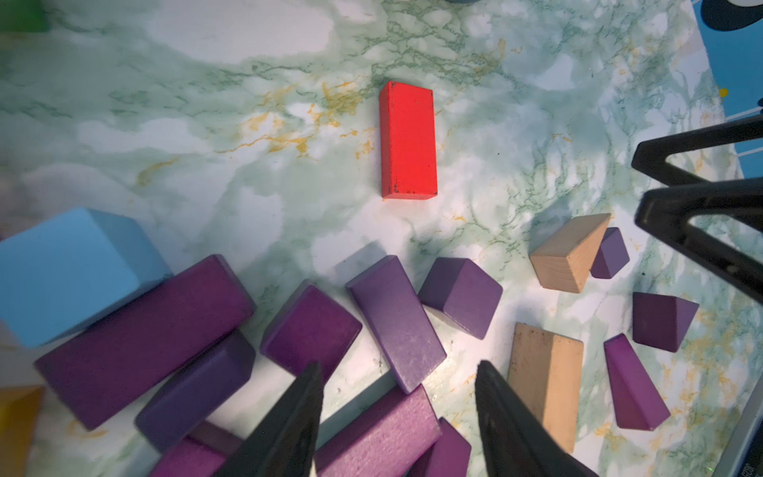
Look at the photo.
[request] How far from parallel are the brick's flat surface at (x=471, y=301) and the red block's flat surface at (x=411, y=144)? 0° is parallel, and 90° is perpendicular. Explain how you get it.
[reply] Normal (right, down, forward): [0.34, -0.08, -0.94]
Other normal: [0.33, -0.04, -0.94]
Result: 2 degrees
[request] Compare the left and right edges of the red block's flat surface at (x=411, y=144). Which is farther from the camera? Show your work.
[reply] Normal (right, down, forward): [0.33, -0.04, -0.94]
Result: right
